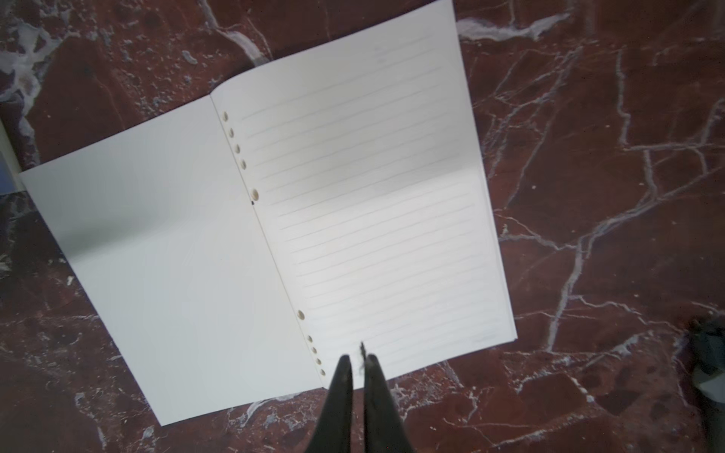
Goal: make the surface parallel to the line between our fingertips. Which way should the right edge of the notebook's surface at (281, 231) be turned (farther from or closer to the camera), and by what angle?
Turn it farther from the camera by 2°
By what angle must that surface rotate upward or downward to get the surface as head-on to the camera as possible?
Turn it up by 17°
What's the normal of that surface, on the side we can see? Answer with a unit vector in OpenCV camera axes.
[-0.02, 0.25, -0.97]
